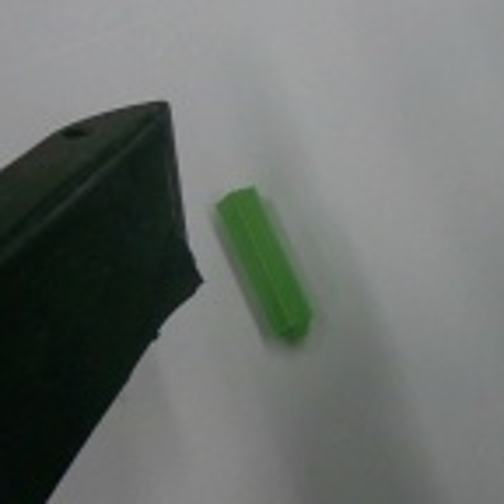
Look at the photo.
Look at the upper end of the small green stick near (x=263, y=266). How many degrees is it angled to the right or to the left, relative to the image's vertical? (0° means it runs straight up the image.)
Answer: 24° to the left
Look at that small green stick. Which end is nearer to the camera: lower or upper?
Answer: the lower end
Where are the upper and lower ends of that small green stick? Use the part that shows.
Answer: (x=230, y=191) and (x=297, y=343)
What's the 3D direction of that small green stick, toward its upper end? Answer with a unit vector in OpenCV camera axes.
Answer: x=-0.40, y=-0.88, z=0.24
